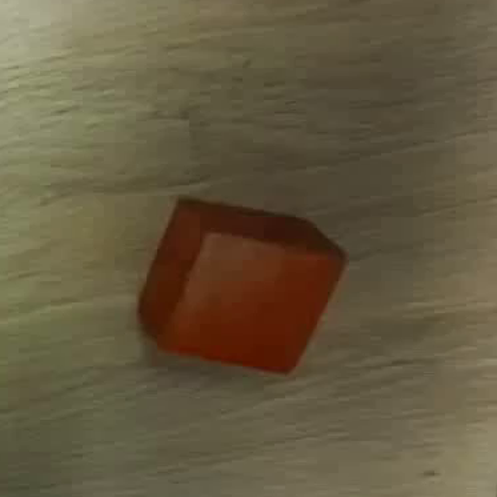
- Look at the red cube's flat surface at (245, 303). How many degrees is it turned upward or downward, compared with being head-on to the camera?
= Downward by 18°
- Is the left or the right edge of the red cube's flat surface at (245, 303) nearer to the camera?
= The left edge
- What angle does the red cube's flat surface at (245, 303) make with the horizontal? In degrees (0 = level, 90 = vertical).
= 5°
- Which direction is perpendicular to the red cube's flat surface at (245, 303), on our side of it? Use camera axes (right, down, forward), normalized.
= [0.19, 0.25, -0.95]
